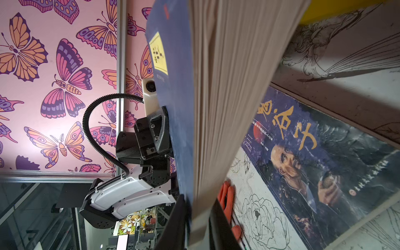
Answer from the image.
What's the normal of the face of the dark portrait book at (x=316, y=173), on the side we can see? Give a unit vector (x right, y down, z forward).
(-0.96, -0.03, -0.27)

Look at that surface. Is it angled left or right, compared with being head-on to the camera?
left

